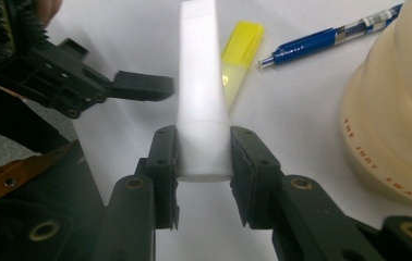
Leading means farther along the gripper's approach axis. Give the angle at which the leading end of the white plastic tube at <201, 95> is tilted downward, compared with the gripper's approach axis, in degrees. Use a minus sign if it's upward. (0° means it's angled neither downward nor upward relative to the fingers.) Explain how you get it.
Ends: upper <196, 0>; lower <205, 181>
Axis, lower to upper (right, down, forward): x=-0.05, y=-0.95, z=0.30
Fingers: x=-0.10, y=-0.31, z=0.95
Result: -54

